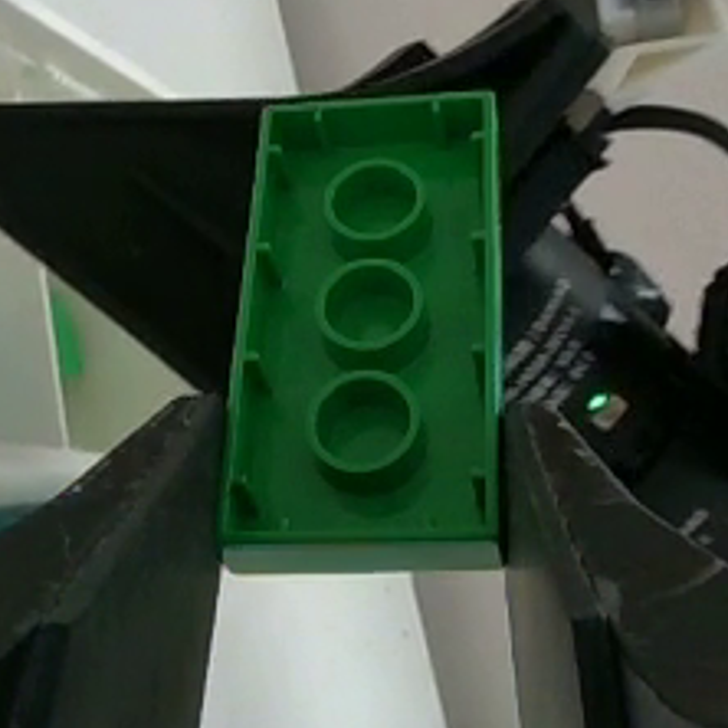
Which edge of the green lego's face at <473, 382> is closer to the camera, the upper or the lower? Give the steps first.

Normal (right, down, forward): x=-0.11, y=-0.53, z=-0.84
Result: the lower edge

